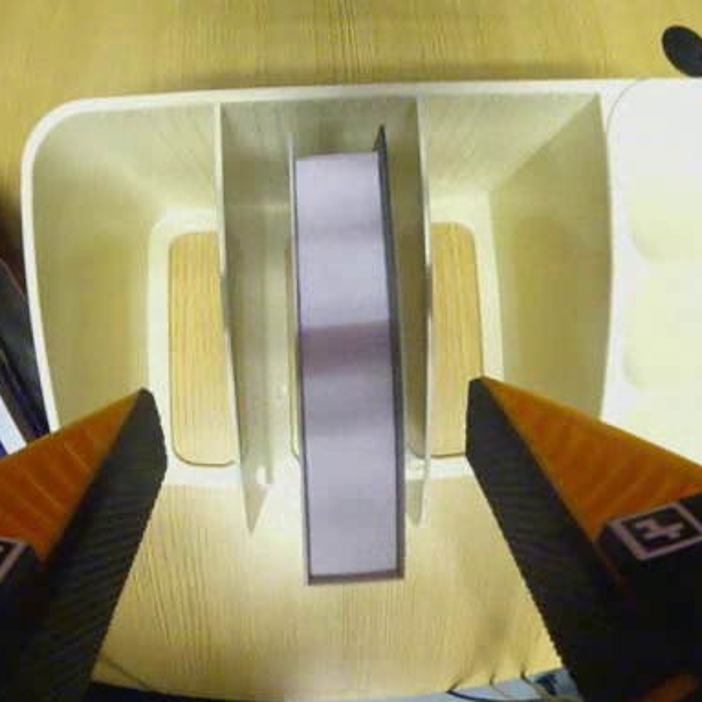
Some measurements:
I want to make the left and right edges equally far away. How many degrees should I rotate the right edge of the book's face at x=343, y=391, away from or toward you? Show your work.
Normal (right, down, forward): [0.09, 0.04, -1.00]
Result: Turn it 4° toward me

